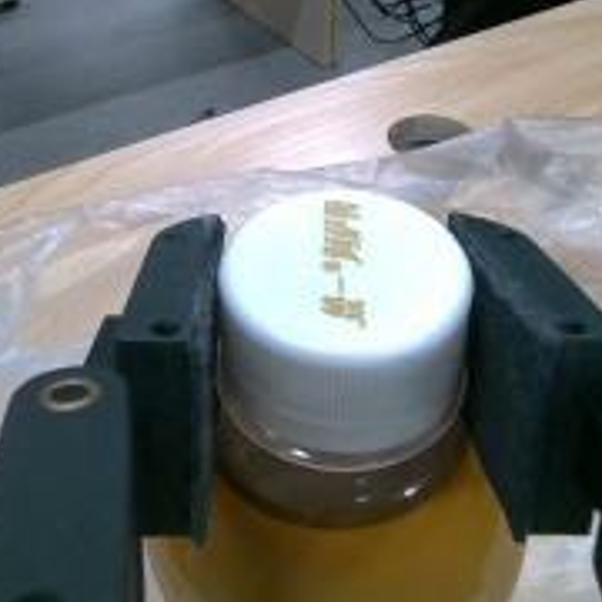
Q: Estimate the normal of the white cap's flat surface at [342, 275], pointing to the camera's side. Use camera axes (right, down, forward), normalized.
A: [0.02, -0.73, -0.69]
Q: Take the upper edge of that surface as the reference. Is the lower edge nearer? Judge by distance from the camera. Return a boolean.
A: True
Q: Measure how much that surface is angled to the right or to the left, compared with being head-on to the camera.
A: 5° right.
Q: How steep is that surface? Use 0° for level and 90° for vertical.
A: 2°.
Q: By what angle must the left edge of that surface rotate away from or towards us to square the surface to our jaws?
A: Turn it 1° towards us.
